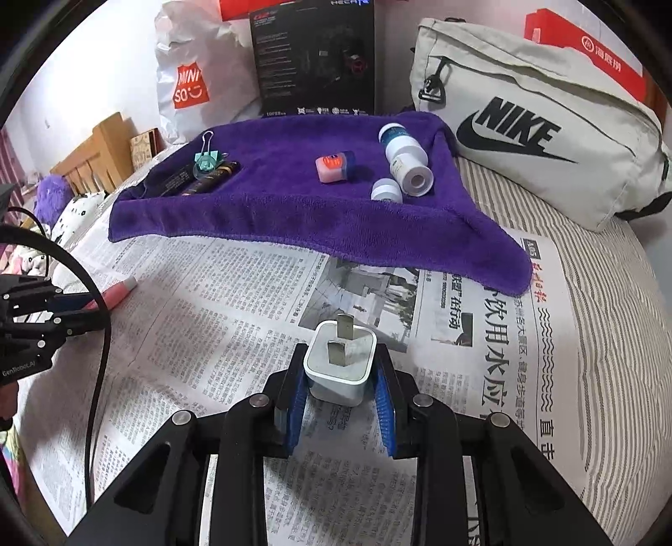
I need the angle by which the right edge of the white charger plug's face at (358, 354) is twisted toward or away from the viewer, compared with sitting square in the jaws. 2° away
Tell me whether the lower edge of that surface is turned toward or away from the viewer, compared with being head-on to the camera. toward
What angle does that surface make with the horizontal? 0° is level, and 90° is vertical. 5°
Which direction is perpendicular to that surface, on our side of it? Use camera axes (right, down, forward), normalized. x=0.02, y=-0.70, z=-0.71
